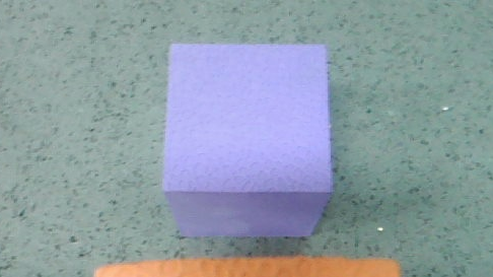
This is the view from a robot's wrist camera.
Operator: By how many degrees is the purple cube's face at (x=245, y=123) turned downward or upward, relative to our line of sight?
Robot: 28° up
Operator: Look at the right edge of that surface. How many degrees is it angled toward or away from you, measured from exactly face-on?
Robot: 0°
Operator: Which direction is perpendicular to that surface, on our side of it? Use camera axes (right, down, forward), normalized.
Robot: x=-0.01, y=-0.45, z=-0.89
